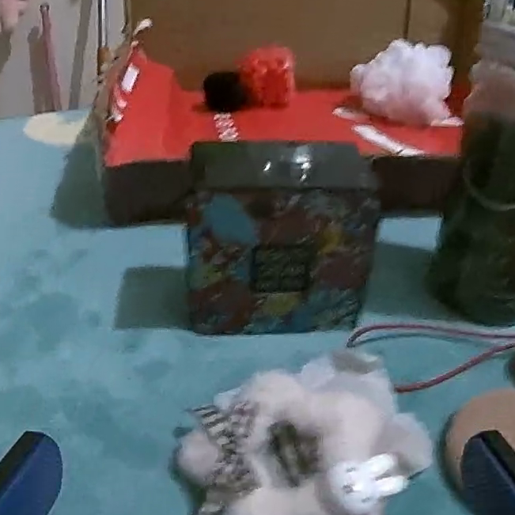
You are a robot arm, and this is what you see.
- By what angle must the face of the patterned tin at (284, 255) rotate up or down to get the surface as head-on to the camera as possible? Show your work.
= Normal (right, down, forward): x=0.07, y=0.59, z=-0.80
Result: Turn it up by 36 degrees.
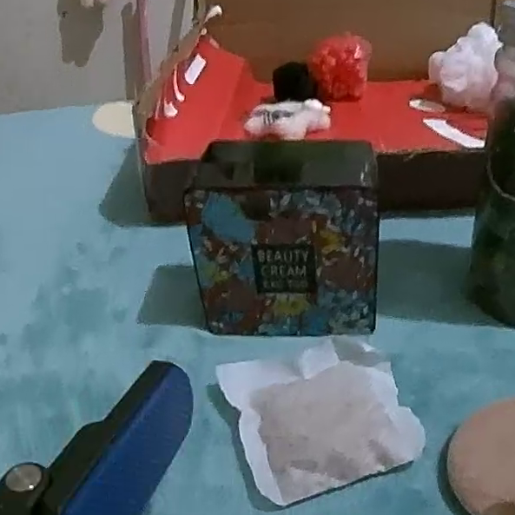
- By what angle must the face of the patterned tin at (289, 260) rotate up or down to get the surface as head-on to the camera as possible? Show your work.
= Normal (right, down, forward): x=-0.12, y=0.59, z=-0.80
Result: Turn it up by 36 degrees.
